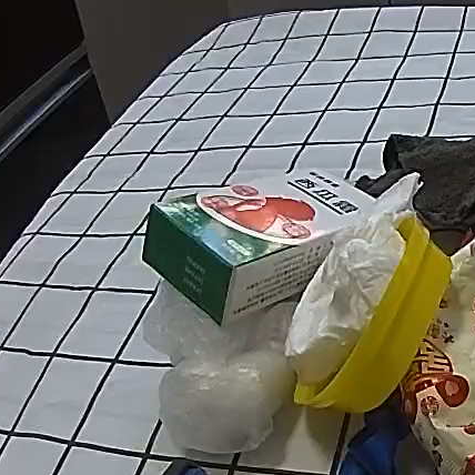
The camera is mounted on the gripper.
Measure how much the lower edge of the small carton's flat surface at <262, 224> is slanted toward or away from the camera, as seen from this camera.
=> 61 deg toward the camera
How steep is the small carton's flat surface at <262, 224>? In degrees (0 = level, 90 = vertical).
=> 26 deg
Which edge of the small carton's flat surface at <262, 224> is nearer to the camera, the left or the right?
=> the left edge
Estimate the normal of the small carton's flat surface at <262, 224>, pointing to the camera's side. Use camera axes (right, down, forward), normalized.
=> [0.17, -0.85, -0.49]
